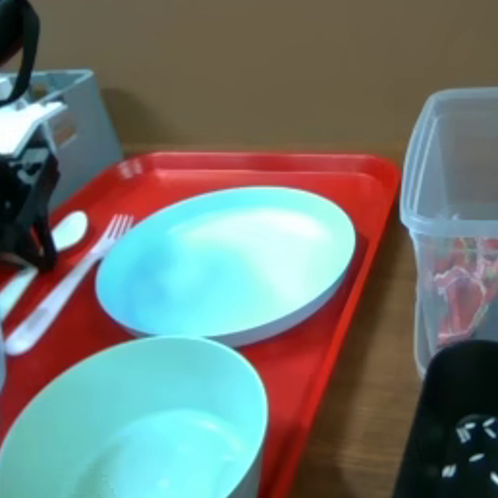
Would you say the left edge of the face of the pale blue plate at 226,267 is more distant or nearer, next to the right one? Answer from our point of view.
more distant
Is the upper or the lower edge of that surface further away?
upper
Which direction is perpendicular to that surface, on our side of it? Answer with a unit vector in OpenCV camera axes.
x=-0.17, y=-0.82, z=-0.54
